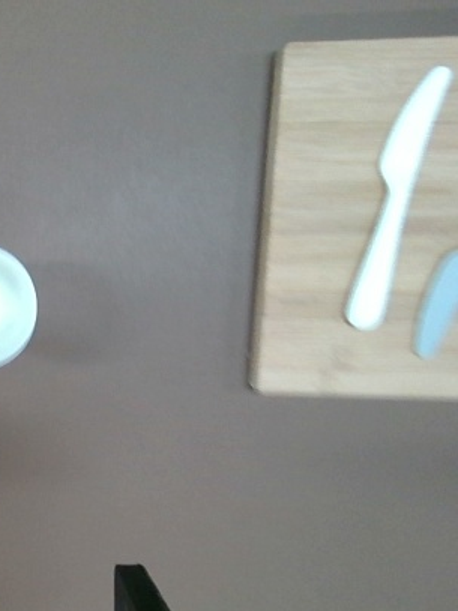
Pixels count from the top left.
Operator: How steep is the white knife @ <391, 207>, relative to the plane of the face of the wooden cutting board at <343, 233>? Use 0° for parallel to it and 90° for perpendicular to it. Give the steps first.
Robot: Ends: lower <362, 329>; upper <427, 67>
Axis, upper to lower (right, down, forward): [-0.17, 0.99, 0.00]
Other normal: [0.29, 0.06, -0.96]
Result: 1°
